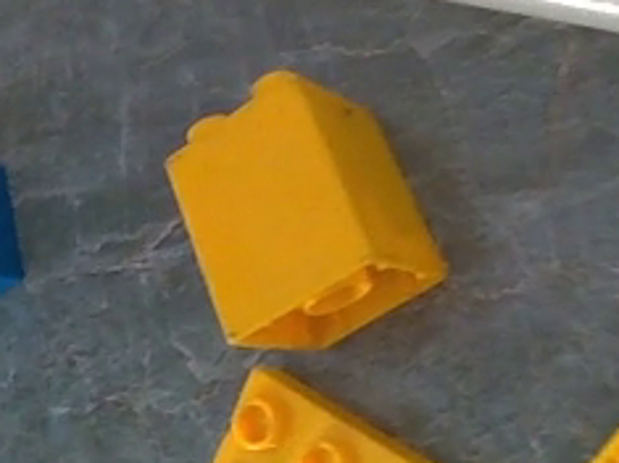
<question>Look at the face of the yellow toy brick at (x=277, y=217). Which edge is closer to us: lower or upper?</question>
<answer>lower</answer>
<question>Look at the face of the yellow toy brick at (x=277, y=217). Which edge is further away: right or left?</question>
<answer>left</answer>
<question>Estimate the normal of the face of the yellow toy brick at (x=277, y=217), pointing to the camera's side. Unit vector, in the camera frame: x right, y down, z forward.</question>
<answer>[-0.52, -0.13, -0.85]</answer>
